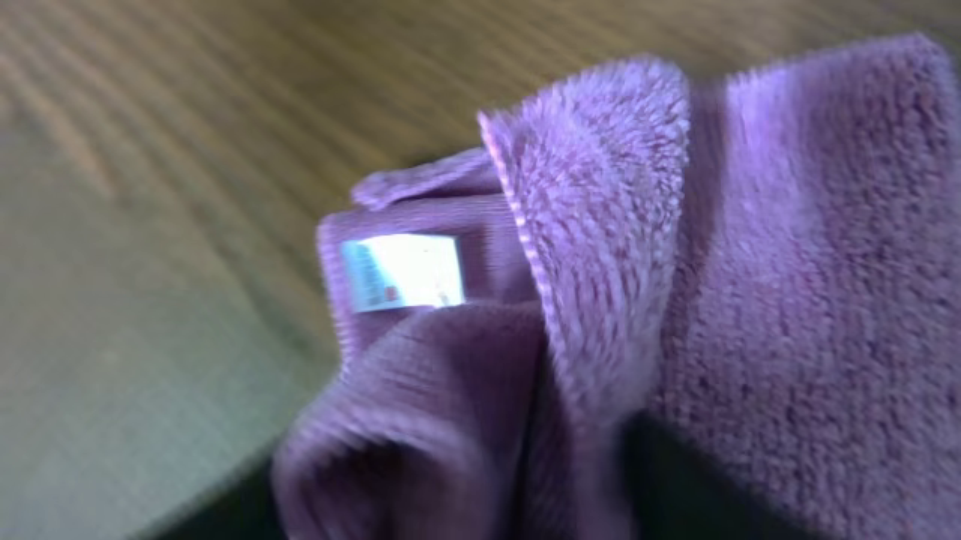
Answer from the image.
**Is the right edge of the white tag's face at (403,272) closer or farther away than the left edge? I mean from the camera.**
closer

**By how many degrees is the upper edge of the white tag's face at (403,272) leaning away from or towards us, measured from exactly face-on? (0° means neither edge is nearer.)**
0°

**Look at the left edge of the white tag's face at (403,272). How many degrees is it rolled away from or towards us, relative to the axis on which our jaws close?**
13° away

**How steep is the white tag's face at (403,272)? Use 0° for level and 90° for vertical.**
6°

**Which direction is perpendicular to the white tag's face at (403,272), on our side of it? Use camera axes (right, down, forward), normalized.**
[-0.23, -0.01, -0.97]

